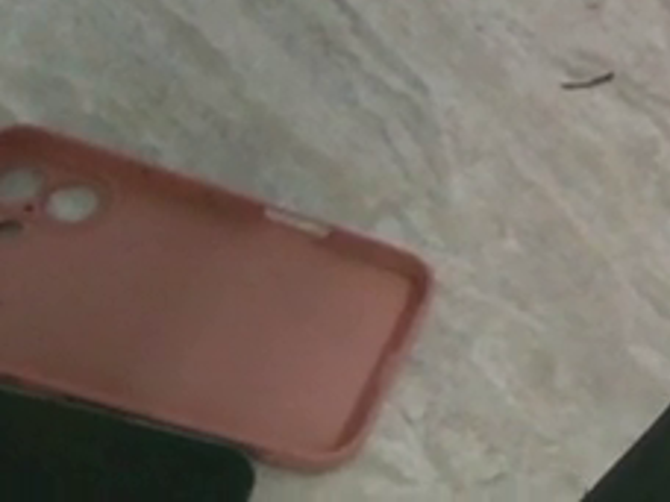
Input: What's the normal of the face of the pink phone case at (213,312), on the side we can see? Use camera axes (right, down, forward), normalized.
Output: [0.15, -0.54, -0.83]
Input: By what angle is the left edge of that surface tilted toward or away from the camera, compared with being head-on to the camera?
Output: toward the camera by 6 degrees
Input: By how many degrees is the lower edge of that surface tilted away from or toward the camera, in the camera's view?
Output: toward the camera by 31 degrees
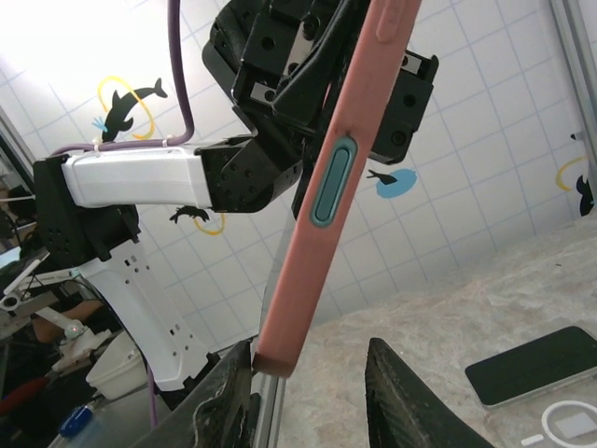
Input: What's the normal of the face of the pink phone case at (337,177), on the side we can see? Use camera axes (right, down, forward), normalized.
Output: [-0.03, 0.14, -0.99]
